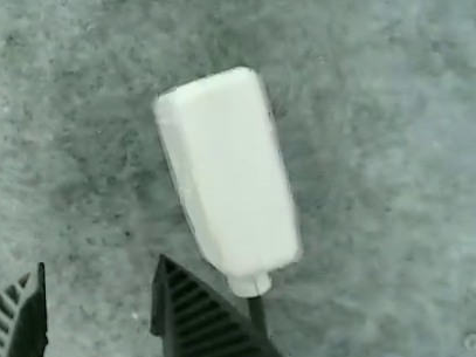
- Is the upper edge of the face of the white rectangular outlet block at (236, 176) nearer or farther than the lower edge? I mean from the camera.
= Nearer.
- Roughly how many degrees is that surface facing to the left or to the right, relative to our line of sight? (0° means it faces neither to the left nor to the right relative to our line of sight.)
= To the right by 18°.
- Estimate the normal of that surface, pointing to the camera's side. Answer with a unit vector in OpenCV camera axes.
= x=0.30, y=0.15, z=-0.94
